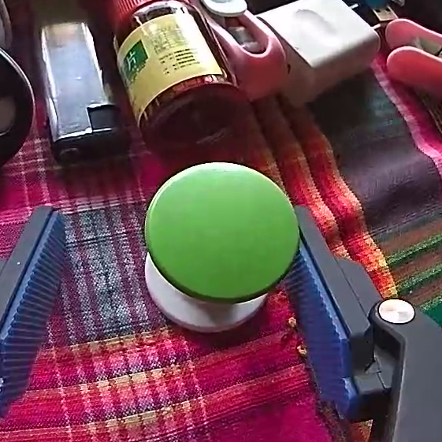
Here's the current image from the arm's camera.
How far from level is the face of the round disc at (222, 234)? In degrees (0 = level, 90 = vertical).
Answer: 3°.
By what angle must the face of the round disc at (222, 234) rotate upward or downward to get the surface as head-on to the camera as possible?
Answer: Turn it 24° downward.
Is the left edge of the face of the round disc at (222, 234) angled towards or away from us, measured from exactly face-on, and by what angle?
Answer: 9° towards us.
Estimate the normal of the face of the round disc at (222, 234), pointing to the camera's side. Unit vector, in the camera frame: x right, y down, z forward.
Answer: [0.14, -0.42, -0.90]
